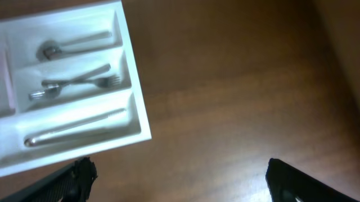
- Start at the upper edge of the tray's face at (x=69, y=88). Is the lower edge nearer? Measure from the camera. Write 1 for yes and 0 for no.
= 1
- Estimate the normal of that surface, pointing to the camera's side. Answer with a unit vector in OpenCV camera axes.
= (0.07, -0.16, -0.98)
